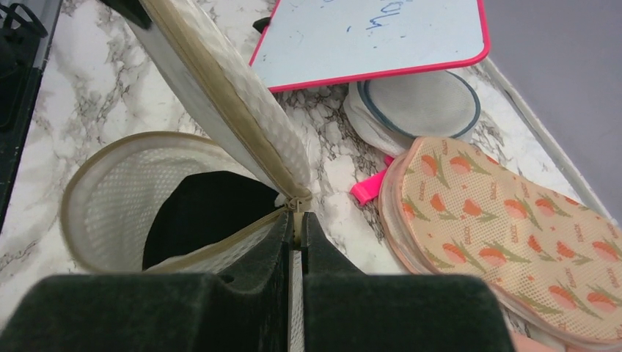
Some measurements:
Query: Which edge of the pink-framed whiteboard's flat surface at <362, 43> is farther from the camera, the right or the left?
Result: Left.
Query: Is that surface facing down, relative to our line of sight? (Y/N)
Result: N
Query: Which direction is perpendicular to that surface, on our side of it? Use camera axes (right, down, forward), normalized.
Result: (-0.32, -0.55, -0.77)
